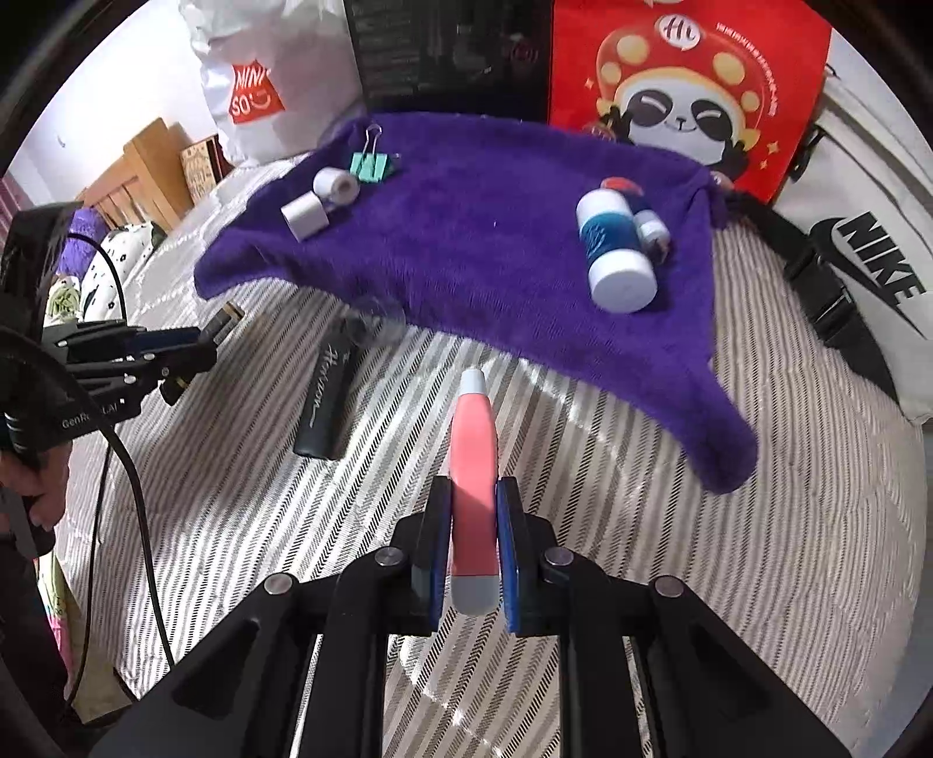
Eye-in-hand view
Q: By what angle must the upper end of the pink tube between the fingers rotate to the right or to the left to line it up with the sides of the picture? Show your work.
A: Ends: upper column 472, row 368; lower column 476, row 615
Result: turn it 1 degree to the right
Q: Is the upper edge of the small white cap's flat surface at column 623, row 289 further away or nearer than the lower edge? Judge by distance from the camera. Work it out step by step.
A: Normal (right, down, forward): (-0.11, 0.85, -0.52)
Result: nearer
